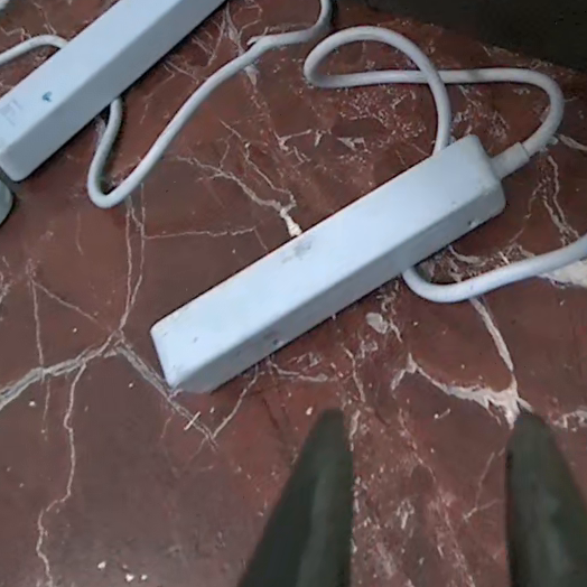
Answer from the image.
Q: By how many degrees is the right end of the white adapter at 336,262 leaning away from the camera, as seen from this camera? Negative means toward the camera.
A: -8
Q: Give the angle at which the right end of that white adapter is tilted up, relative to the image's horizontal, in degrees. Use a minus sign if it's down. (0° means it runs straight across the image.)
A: 33
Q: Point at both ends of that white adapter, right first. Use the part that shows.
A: 490,162 and 162,373
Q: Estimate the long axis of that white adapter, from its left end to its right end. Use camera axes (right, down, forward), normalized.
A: [0.86, -0.48, -0.20]
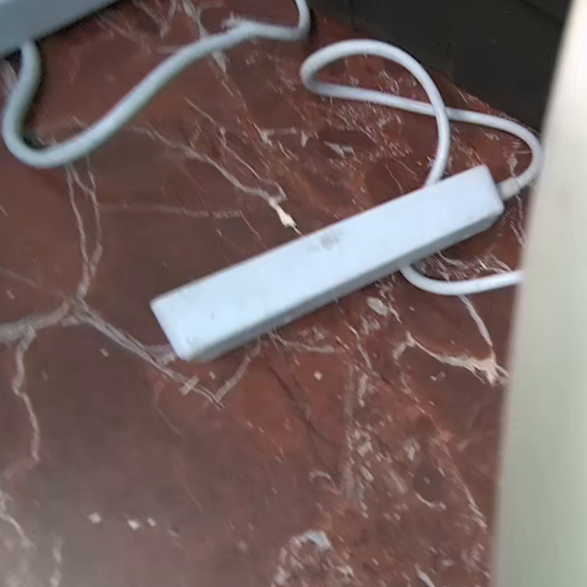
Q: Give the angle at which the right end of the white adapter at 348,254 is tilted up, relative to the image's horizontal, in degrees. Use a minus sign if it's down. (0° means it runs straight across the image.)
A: 25
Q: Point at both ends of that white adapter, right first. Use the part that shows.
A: 495,184 and 168,339
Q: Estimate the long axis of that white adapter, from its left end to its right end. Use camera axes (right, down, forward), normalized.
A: [0.89, -0.45, -0.01]
